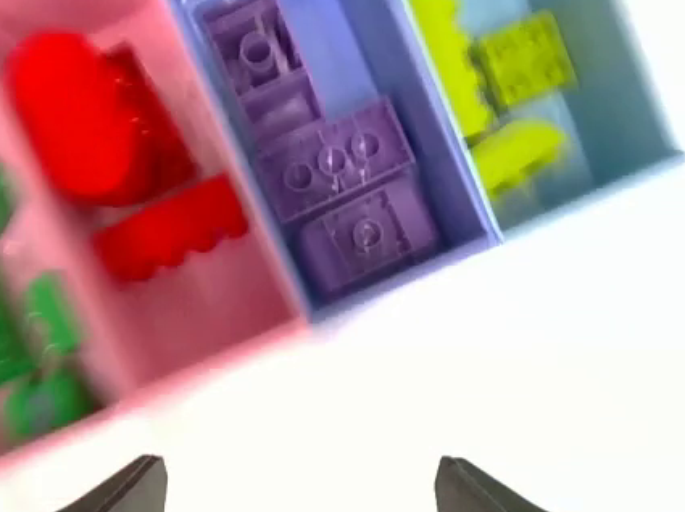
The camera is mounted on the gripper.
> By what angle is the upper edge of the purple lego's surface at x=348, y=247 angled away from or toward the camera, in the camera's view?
3 degrees away.
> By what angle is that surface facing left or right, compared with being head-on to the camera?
6 degrees right.
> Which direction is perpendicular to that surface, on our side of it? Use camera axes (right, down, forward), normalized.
x=0.09, y=-0.05, z=-0.99
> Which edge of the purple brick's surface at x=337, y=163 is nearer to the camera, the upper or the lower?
Lower.
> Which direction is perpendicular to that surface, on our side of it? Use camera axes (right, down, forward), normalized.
x=0.02, y=-0.12, z=-0.99
